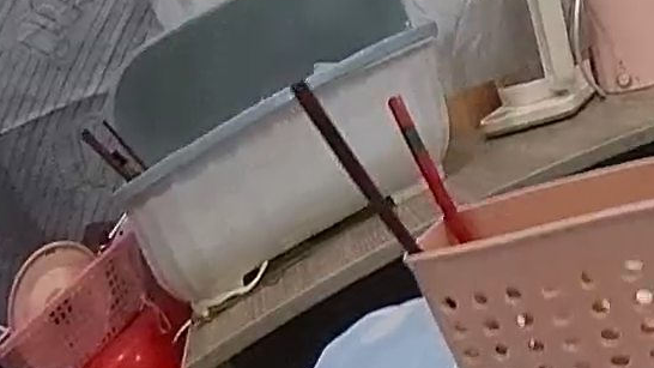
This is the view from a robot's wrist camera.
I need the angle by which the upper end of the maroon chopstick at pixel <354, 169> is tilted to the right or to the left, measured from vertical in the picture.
Left by 35°
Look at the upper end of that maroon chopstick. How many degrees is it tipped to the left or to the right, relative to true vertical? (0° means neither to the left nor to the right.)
Left by 12°
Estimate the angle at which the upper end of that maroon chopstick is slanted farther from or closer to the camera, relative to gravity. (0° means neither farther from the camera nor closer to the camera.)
Closer by 12°
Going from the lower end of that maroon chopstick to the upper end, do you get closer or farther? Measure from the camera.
Closer
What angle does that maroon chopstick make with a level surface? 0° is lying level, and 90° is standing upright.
73°
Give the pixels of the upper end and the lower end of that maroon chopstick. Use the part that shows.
<296, 82> and <417, 254>
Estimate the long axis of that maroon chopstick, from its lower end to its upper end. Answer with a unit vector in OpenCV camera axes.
(-0.60, -0.73, -0.32)
